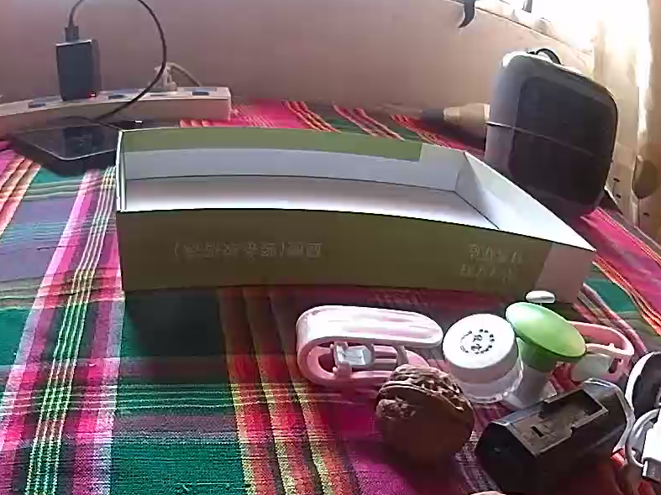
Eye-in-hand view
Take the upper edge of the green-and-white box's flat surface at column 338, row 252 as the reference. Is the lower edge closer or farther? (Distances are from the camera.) Farther.
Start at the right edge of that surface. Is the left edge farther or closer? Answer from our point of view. Closer.
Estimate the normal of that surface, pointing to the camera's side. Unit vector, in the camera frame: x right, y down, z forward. [0.31, 0.44, -0.85]
